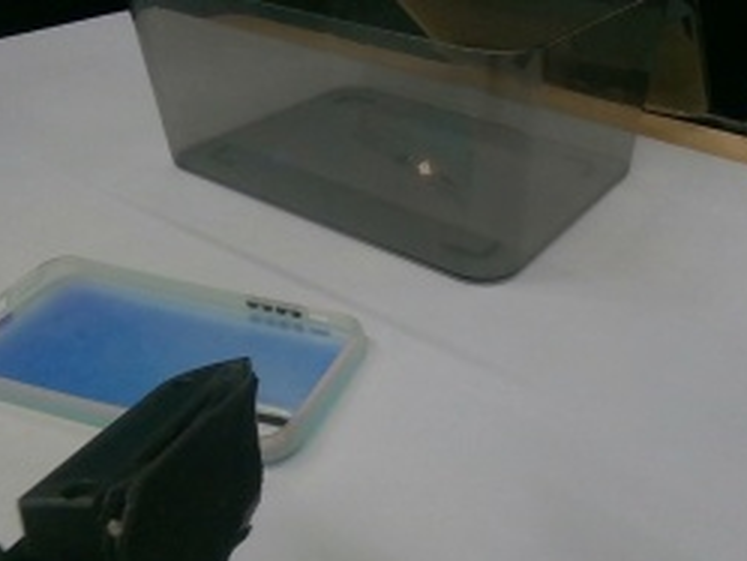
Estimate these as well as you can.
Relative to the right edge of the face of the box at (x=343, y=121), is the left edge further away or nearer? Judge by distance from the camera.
further away
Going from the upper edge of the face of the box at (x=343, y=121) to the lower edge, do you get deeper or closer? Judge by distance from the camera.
deeper
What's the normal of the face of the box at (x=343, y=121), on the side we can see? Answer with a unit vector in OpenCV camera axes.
x=-0.63, y=0.46, z=-0.63
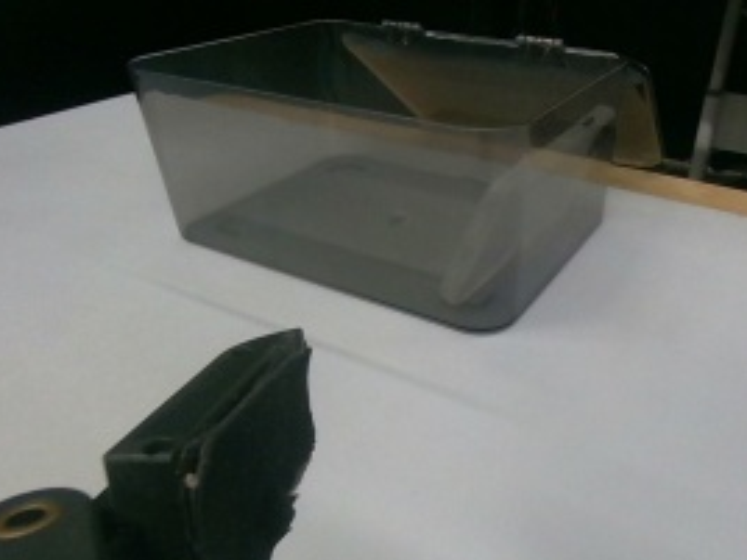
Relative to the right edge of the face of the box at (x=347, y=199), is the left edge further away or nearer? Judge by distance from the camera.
further away
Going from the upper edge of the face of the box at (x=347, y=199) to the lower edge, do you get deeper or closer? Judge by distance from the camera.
deeper
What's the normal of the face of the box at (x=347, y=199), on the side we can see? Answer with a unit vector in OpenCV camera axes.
x=-0.58, y=0.45, z=-0.68
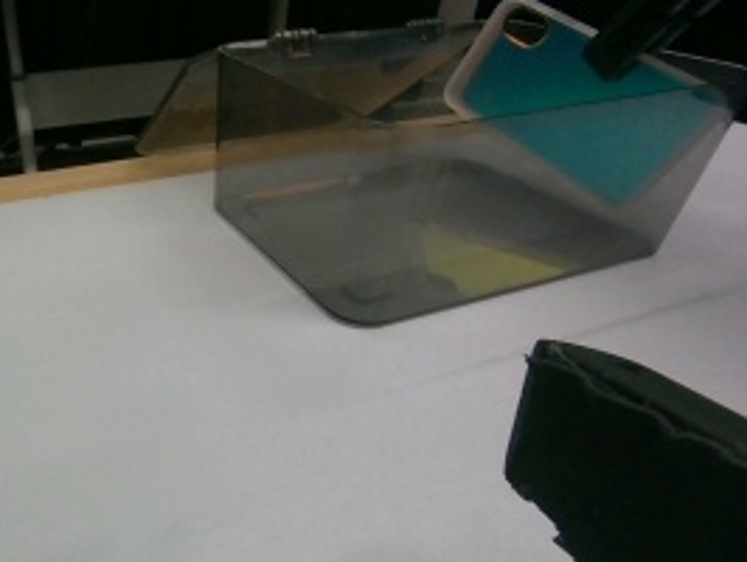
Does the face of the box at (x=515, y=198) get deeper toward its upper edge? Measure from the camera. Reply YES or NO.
NO
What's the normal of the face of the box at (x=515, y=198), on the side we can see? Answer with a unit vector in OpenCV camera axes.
x=0.60, y=0.50, z=-0.63
